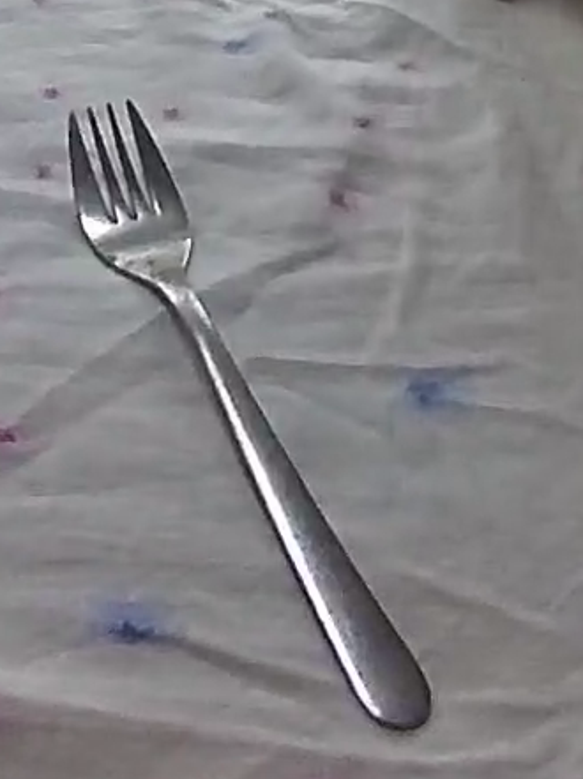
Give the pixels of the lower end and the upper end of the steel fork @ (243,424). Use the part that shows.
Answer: (419,726) and (86,106)
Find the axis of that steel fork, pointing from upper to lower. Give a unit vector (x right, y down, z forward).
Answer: x=0.40, y=0.70, z=-0.60
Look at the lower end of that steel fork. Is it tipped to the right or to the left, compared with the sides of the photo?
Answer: right
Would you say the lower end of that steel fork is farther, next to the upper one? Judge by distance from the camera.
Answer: no
